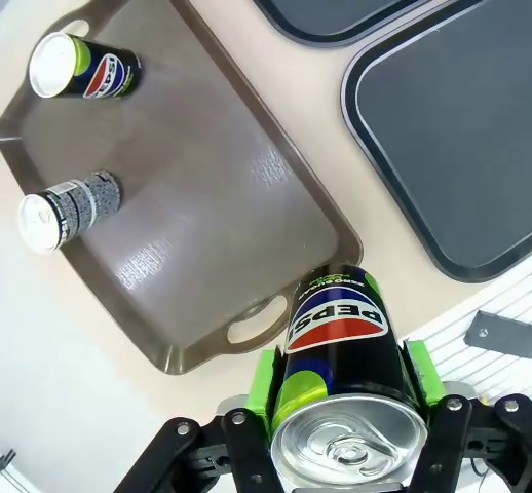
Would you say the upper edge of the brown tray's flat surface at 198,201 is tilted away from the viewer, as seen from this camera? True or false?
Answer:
false
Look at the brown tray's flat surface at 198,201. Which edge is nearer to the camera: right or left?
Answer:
the right edge
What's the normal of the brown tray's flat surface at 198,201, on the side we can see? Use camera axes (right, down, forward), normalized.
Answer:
x=-0.16, y=0.33, z=-0.93
